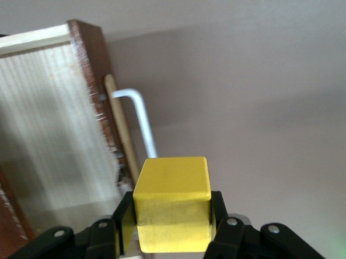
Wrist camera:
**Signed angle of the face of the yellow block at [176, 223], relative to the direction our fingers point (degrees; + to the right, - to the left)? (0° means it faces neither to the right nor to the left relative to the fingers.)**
-2

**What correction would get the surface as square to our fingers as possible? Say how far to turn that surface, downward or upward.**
Turn it 10° up.

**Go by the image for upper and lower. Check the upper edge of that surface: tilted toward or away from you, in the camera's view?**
Toward.

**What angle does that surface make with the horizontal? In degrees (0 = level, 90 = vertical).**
1°.

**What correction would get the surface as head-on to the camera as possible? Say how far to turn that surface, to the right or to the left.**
Turn it 5° right.

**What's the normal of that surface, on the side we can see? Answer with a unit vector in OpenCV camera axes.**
x=-0.09, y=0.33, z=-0.94

